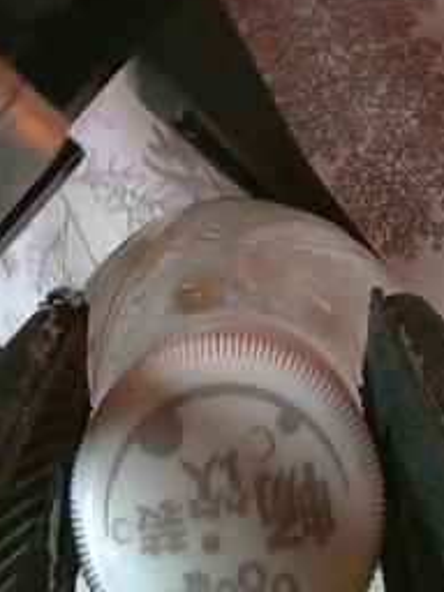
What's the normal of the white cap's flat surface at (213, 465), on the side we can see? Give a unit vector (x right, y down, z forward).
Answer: [-0.02, 0.05, -1.00]
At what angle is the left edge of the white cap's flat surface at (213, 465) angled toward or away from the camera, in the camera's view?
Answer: Away from the camera by 2 degrees.
